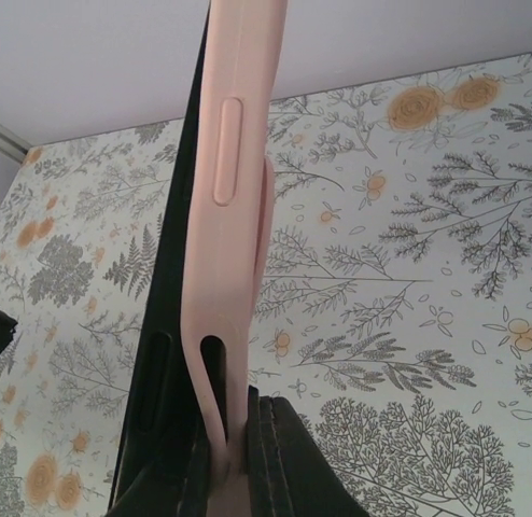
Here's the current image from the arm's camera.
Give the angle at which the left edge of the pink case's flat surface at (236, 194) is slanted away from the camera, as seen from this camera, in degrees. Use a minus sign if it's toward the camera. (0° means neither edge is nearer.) -14
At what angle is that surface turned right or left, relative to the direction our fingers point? right by 17°
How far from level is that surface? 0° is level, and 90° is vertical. 55°
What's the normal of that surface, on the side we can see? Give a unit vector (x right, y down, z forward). x=0.31, y=-0.02, z=-0.95
